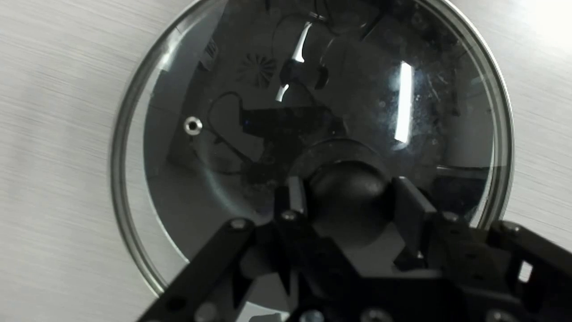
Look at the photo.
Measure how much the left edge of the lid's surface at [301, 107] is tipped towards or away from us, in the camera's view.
7 degrees towards us
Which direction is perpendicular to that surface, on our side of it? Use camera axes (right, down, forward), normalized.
x=0.08, y=0.15, z=-0.99
